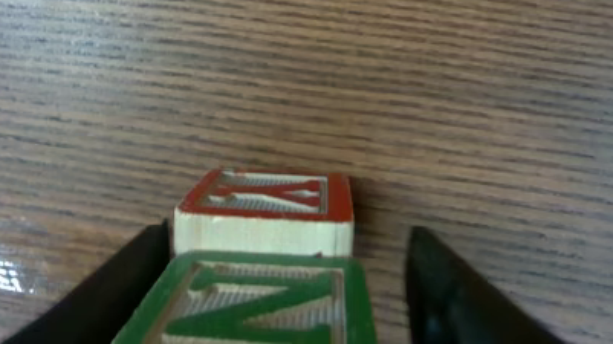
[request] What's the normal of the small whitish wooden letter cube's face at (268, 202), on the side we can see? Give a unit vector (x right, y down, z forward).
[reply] [0.06, -0.96, -0.28]
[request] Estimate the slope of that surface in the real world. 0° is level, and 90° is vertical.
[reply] 89°.
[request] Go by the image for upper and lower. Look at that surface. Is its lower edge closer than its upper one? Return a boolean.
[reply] True
